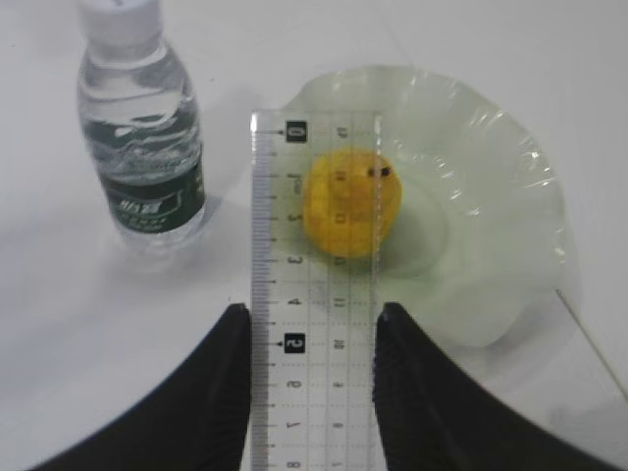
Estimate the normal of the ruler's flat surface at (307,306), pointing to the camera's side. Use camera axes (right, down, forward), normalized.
x=0.09, y=0.07, z=-0.99

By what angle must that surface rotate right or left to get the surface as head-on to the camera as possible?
Turn it left by 5°.

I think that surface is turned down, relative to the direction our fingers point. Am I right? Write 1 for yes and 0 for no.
0

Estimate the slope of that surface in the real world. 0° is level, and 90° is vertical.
33°.

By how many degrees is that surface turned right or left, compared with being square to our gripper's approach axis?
Right by 4°.

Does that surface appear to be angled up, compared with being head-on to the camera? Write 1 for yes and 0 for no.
0

